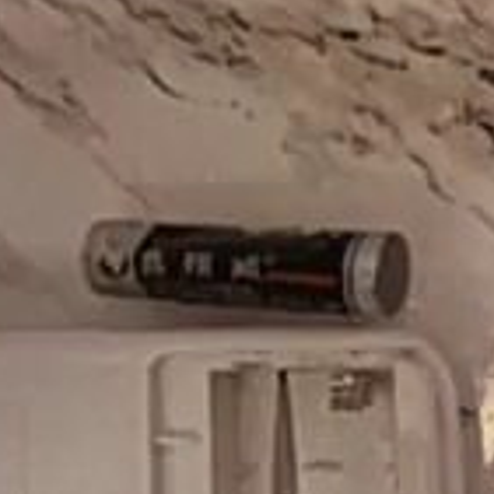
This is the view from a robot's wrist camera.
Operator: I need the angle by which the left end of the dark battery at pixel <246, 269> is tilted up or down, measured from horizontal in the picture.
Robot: Up by 5°.
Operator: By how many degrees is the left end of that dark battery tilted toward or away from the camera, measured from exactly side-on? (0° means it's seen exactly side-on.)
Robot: Away from the camera by 26°.
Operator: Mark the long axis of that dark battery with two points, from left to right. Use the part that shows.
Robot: <84, 254> and <408, 284>
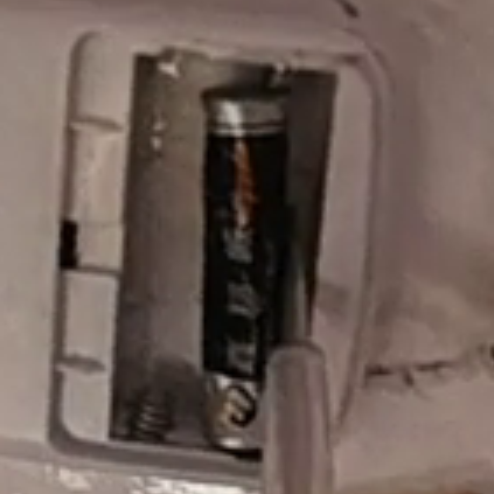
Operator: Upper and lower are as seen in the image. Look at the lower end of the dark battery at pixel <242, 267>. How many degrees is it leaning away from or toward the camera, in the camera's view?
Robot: Away from the camera by 8°.
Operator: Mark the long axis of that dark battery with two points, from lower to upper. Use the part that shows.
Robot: <232, 445> and <253, 88>
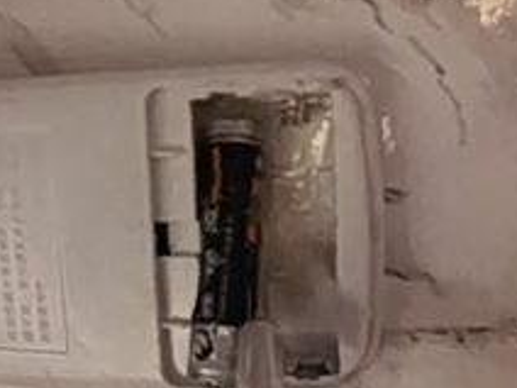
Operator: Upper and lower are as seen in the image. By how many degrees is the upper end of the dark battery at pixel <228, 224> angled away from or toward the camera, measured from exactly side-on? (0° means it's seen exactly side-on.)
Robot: Away from the camera by 5°.
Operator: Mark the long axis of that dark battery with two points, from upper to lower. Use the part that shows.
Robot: <227, 118> and <229, 331>
